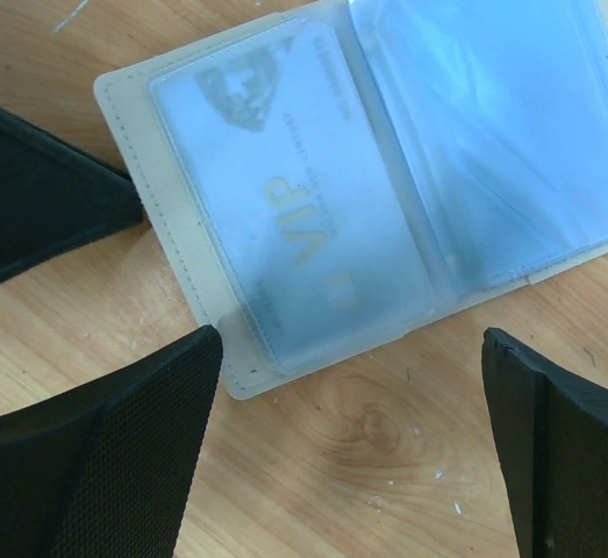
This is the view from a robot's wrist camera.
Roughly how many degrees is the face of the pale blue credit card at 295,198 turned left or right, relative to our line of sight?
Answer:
Left by 4 degrees
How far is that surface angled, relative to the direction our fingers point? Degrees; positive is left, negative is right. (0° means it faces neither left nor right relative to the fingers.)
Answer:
-7
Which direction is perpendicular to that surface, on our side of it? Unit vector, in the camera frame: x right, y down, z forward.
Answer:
(-0.05, 0.11, -0.99)
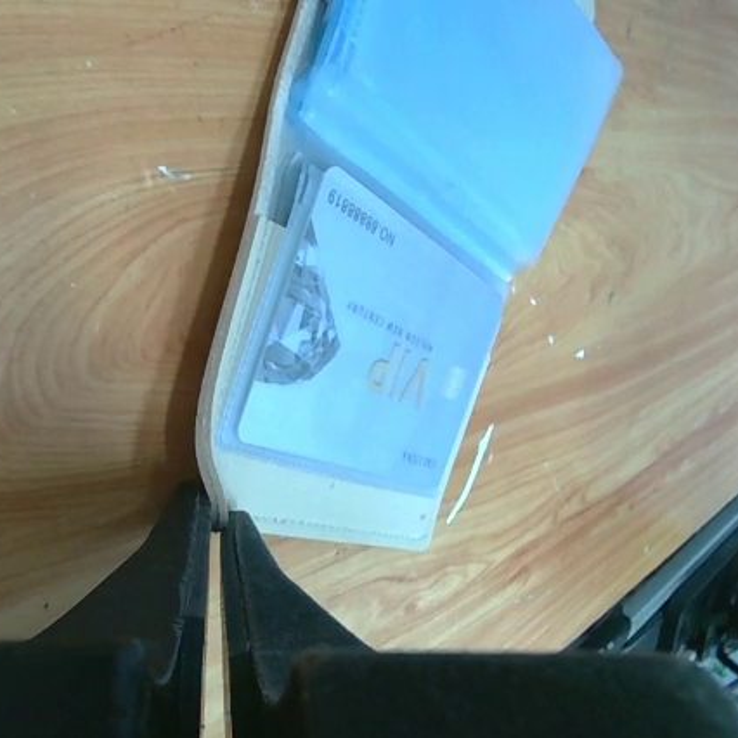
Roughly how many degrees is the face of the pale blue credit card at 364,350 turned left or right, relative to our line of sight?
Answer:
Right by 52 degrees
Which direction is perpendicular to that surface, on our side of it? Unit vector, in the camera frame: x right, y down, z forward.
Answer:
(0.78, 0.20, -0.60)
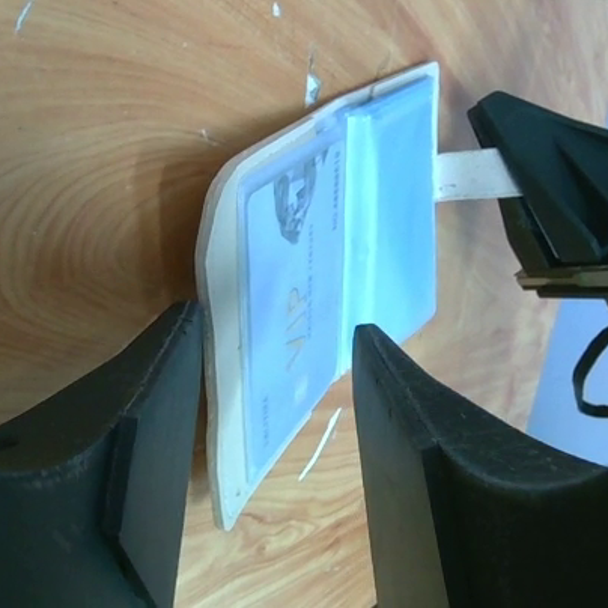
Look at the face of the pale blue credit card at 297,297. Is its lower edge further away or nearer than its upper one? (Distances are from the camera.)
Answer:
Further away
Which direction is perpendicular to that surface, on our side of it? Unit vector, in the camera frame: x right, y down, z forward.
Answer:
(0.86, 0.22, -0.45)
